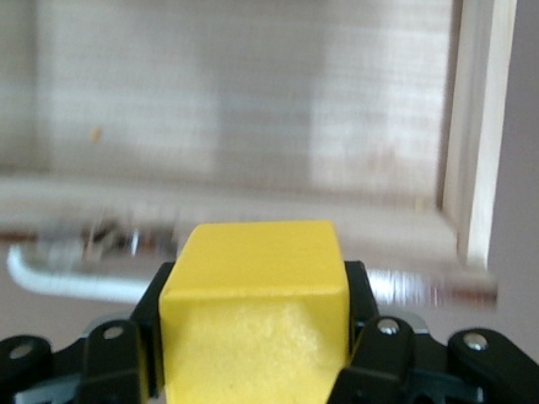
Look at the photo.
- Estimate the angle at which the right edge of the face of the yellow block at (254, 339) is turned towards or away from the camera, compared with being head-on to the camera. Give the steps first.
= Normal (right, down, forward): (-0.04, 0.32, -0.95)
Result: 4° towards
